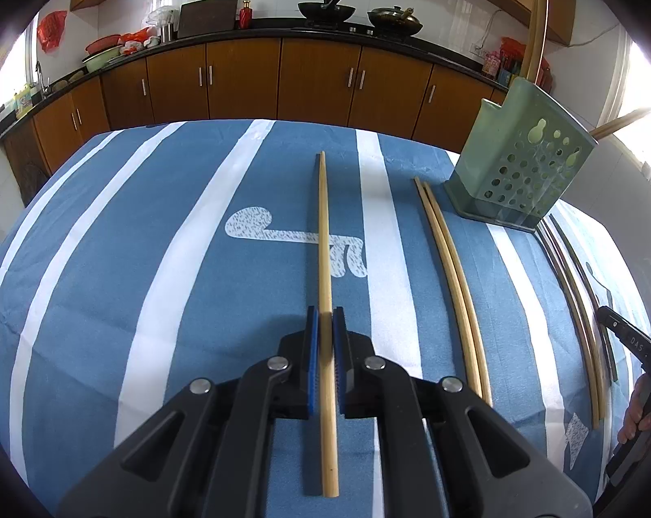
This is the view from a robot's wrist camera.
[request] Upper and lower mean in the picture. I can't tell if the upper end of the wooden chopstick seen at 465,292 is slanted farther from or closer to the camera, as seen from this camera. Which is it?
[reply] farther from the camera
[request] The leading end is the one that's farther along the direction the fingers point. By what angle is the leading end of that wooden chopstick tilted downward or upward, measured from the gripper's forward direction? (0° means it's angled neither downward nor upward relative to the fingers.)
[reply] upward by 36 degrees
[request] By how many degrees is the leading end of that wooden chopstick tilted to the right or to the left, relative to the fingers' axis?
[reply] to the right by 2 degrees
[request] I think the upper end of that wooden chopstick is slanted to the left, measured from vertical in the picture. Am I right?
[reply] yes
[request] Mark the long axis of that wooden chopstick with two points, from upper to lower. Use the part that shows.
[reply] 424,181 and 488,407
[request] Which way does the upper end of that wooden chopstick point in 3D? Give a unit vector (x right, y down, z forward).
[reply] [0.02, -0.79, 0.61]
